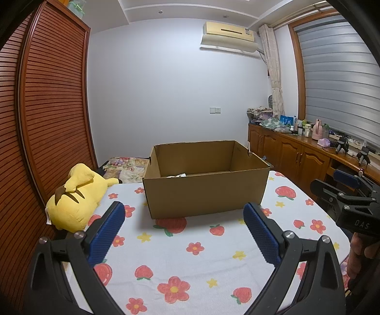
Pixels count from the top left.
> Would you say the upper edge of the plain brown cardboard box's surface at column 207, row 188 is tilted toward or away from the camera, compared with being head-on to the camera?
toward
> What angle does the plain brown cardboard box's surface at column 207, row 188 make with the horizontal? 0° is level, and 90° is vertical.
87 deg
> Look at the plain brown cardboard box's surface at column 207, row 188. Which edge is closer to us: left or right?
left
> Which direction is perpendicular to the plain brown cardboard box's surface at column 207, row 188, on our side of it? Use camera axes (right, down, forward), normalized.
(0.13, 0.42, -0.90)
